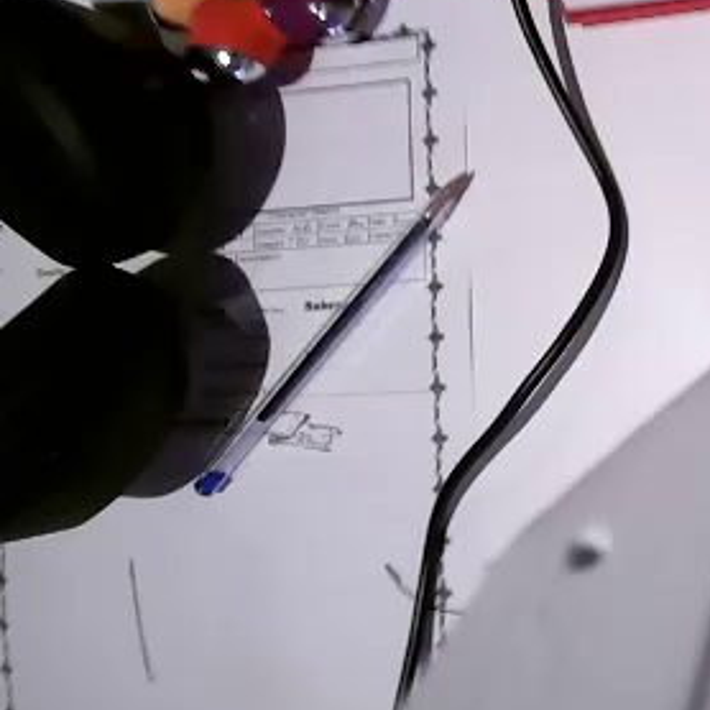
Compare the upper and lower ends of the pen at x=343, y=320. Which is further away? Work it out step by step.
Ends: upper x=469, y=172; lower x=199, y=493
Axis, lower to upper (right, down, forward): [0.51, -0.69, -0.51]
Result: the lower end
